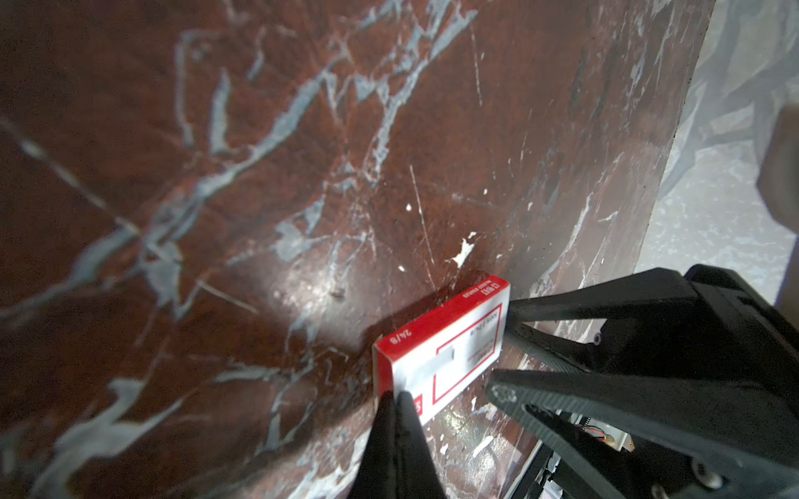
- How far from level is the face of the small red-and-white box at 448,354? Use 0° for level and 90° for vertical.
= 1 deg
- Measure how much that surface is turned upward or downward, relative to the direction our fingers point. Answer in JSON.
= {"direction": "up", "degrees": 5}
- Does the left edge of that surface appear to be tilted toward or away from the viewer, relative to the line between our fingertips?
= toward
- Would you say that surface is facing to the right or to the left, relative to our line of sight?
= right
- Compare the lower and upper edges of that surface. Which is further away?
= the lower edge
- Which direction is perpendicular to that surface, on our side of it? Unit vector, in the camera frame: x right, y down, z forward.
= x=0.64, y=0.29, z=-0.71
